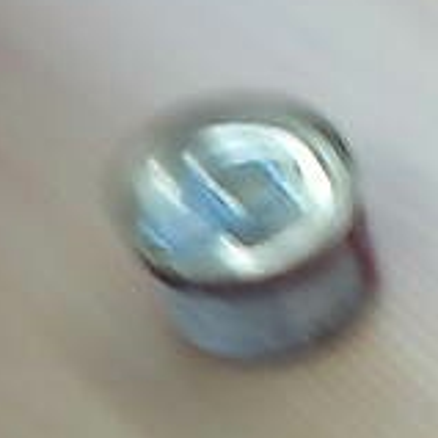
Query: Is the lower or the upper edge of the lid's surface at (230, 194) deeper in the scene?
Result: Upper.
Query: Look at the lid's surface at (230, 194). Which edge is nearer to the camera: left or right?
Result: Right.
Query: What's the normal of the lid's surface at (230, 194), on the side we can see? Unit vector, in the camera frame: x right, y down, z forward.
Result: x=-0.23, y=-0.61, z=-0.75
